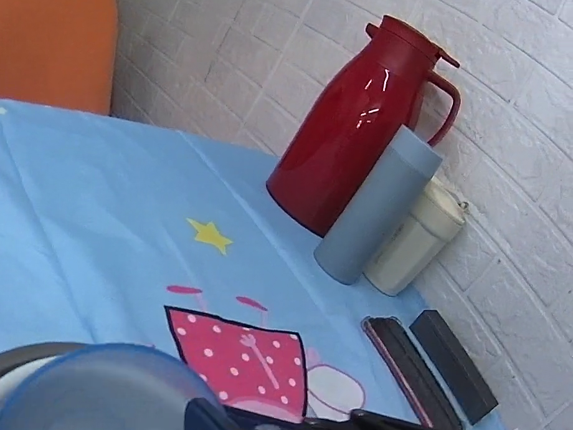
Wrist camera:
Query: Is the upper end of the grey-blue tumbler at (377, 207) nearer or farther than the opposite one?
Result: nearer
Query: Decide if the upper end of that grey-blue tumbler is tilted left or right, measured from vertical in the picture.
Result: right
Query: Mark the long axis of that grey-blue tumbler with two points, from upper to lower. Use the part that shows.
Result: (420, 137) and (330, 275)
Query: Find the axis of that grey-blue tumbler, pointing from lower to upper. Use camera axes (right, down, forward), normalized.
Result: [0.51, -0.80, -0.32]
